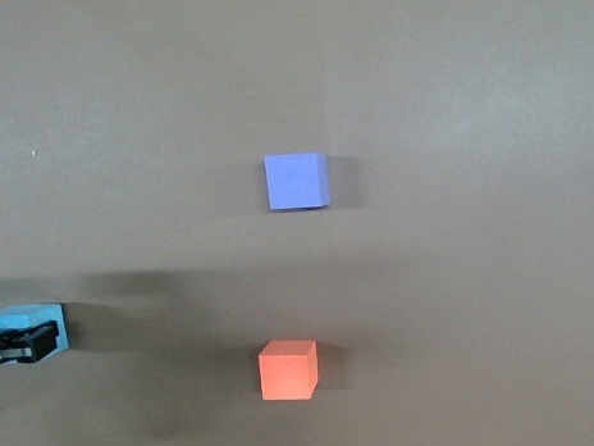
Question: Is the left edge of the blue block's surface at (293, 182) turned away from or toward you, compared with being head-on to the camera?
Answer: away

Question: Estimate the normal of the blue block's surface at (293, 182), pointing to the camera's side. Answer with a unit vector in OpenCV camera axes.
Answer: (-0.23, 0.07, -0.97)

